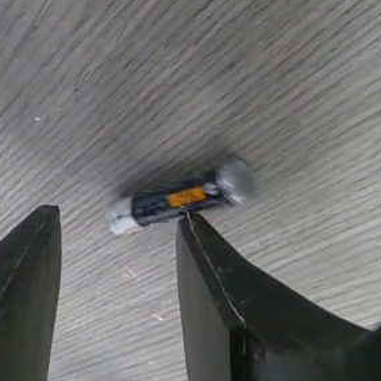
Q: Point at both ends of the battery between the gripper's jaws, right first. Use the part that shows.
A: (254,178) and (107,220)
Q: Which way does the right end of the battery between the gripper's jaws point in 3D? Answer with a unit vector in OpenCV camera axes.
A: x=0.80, y=-0.24, z=-0.55
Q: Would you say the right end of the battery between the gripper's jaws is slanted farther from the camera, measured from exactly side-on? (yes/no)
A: No
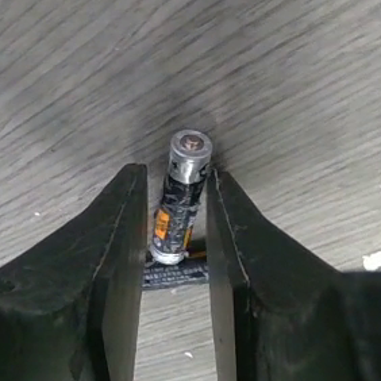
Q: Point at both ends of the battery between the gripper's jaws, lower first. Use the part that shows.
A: (164,264) and (195,130)
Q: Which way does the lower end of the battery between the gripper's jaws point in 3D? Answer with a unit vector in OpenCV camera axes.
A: x=-0.18, y=0.72, z=0.67
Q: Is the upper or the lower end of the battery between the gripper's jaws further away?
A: Lower
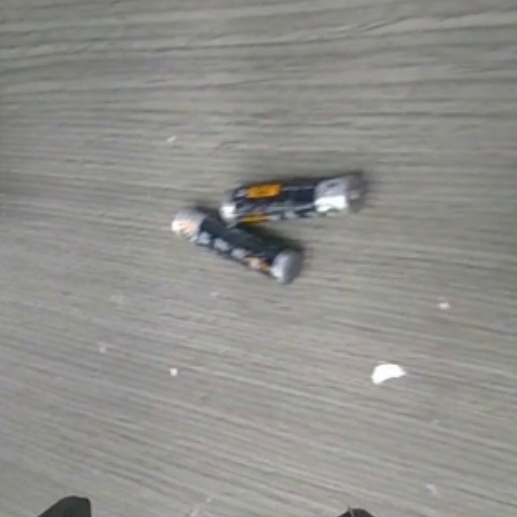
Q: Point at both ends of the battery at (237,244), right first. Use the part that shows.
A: (299,270) and (174,217)
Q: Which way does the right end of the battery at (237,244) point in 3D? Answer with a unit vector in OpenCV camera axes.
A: x=0.82, y=0.35, z=-0.45
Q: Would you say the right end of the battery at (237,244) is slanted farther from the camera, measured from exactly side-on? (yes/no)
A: No
